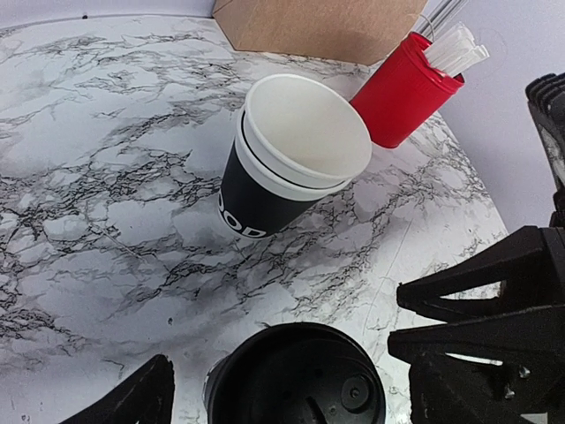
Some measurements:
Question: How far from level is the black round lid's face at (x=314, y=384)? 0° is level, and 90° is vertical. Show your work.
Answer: Normal (right, down, forward): [0.41, -0.44, -0.80]
Up: [0.40, -0.45, -0.80]
Result: 1°

